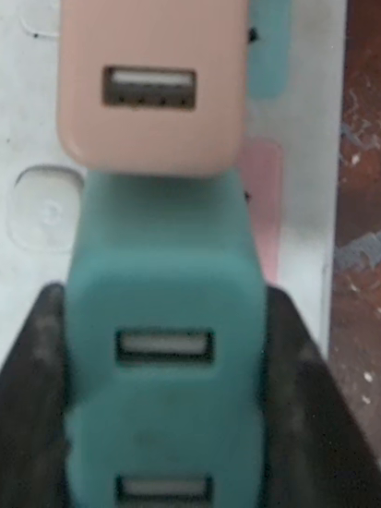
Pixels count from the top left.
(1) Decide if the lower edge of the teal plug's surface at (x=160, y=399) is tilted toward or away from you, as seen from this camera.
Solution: Away.
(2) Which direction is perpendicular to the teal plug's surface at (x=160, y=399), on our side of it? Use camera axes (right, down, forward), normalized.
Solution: (0.03, 0.43, -0.90)
